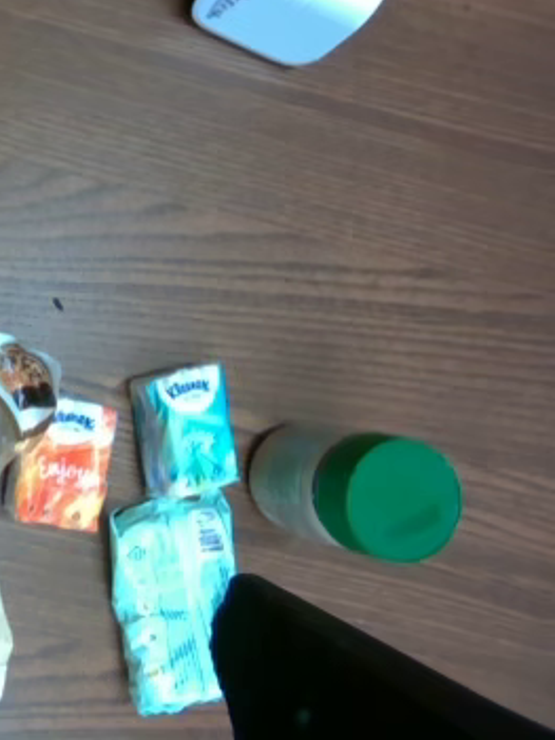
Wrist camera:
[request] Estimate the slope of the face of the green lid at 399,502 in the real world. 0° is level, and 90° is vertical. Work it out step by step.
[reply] Normal (right, down, forward): x=0.57, y=0.01, z=-0.82
Up: x=0.58, y=0.00, z=-0.81
Result: 1°
